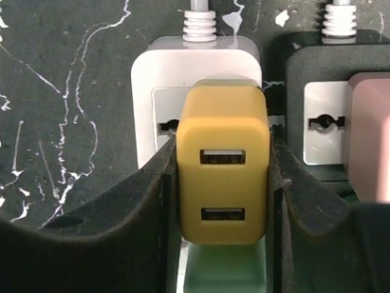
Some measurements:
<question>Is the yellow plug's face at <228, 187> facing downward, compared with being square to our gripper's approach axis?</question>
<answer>Nope.</answer>
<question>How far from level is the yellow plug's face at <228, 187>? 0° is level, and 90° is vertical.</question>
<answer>2°.</answer>
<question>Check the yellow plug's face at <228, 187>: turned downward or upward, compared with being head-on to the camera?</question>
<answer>Down.</answer>
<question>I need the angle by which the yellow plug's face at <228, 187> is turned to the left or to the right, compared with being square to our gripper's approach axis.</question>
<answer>Right by 2°.</answer>
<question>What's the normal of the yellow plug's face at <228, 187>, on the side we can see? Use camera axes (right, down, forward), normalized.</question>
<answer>x=-0.07, y=0.42, z=-0.90</answer>
